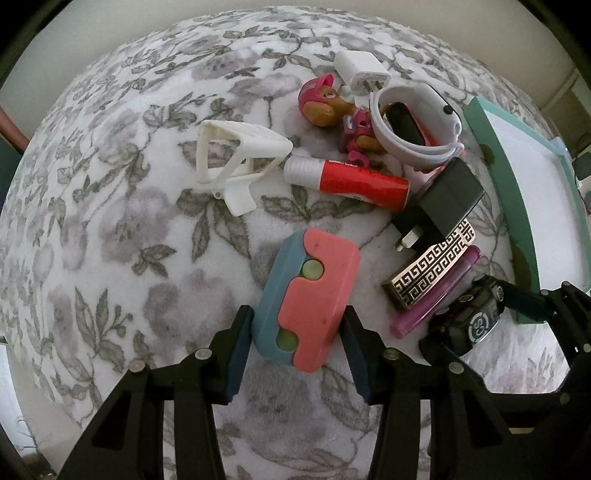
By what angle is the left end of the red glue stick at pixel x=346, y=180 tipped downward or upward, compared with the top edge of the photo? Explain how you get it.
Ends: left x=283, y=167; right x=408, y=198
Result: 14 degrees upward

